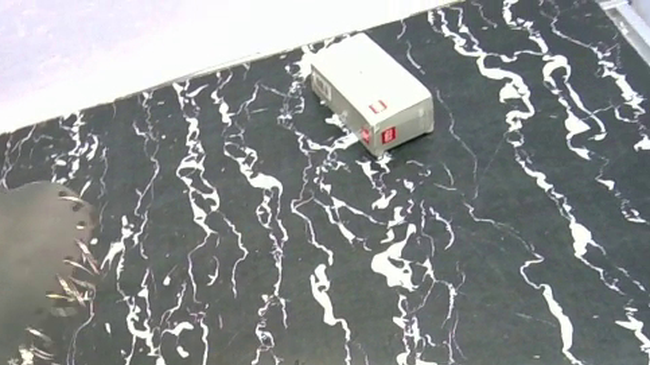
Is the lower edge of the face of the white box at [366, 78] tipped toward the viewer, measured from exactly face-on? Yes.
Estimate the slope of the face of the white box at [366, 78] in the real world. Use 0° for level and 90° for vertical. 2°.
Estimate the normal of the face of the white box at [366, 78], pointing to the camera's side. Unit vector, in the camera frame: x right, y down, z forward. x=-0.14, y=-0.69, z=-0.71
